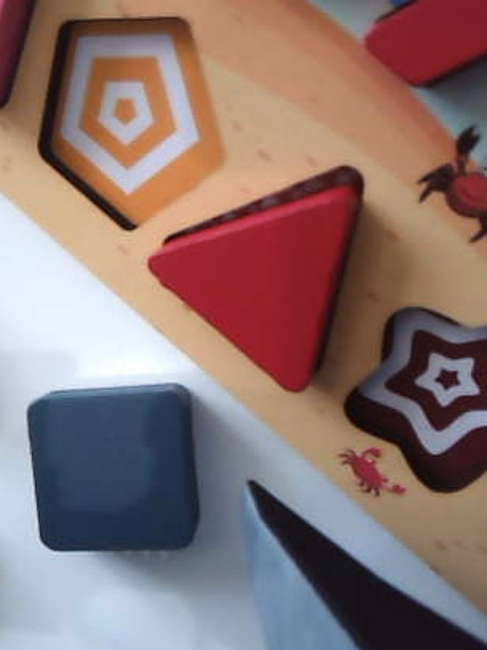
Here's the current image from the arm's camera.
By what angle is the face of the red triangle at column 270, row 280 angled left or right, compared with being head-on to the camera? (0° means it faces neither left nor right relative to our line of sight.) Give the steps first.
Normal (right, down, forward): (-0.24, 0.32, -0.92)
Result: 12 deg left.
